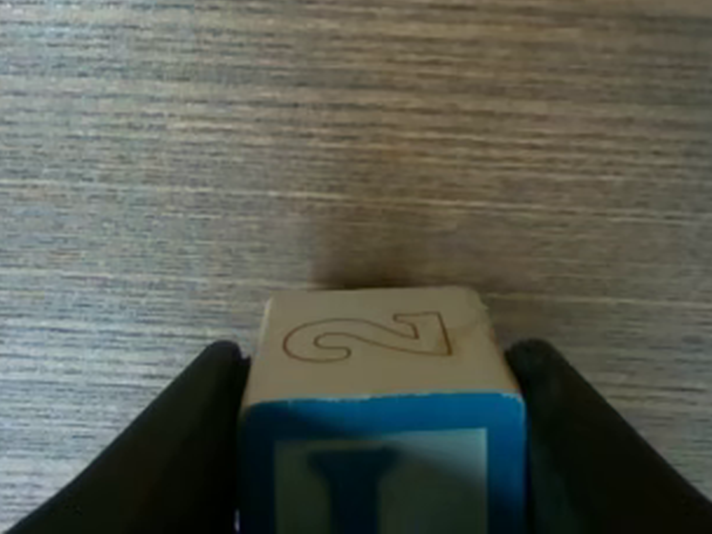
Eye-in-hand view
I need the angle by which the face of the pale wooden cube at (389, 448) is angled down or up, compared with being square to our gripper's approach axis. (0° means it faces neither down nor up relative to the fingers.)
Up by 20 deg.

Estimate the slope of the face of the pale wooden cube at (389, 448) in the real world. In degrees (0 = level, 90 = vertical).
7 deg.

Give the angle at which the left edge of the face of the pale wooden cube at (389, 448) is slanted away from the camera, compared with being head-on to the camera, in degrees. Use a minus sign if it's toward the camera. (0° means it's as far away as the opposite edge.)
-4

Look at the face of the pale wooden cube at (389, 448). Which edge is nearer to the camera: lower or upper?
Upper.

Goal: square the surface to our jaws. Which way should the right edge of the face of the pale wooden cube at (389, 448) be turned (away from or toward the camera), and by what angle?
Turn it toward the camera by 3 deg.

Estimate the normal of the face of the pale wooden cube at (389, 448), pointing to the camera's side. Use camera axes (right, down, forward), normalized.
(0.02, 0.30, -0.95)

